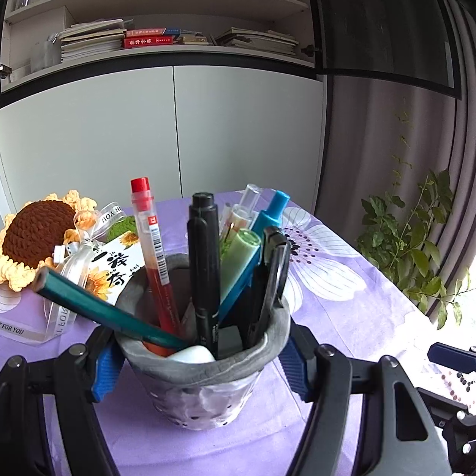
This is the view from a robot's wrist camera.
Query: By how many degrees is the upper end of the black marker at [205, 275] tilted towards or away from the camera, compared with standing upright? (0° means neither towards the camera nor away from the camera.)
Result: 11 deg away from the camera
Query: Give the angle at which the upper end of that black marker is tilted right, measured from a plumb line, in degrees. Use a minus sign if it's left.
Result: 0
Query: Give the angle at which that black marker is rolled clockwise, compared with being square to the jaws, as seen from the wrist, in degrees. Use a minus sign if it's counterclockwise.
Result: -2
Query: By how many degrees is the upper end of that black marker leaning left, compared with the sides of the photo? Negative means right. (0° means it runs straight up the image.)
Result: 2
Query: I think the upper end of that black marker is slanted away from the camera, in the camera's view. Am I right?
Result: no
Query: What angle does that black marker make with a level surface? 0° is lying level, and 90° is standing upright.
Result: 79 deg
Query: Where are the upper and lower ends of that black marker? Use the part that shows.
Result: [202, 192] and [208, 358]
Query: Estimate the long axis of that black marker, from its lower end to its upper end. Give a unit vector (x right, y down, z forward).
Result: x=0.02, y=-0.93, z=-0.36
